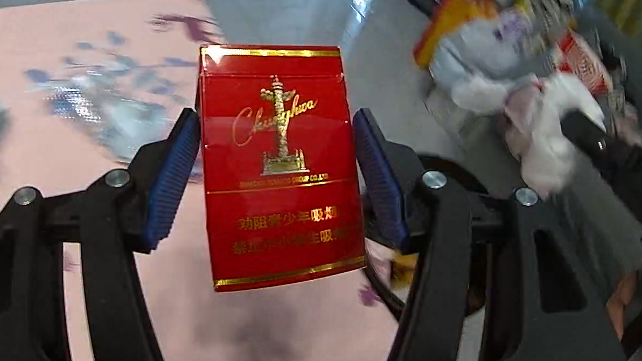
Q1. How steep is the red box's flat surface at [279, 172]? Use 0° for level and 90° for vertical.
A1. 27°

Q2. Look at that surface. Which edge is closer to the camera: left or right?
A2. the left edge

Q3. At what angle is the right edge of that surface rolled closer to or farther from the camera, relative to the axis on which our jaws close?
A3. farther from the camera by 12°

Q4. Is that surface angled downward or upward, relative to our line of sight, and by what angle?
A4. upward by 3°

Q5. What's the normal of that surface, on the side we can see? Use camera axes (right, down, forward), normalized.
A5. x=0.35, y=-0.04, z=-0.93

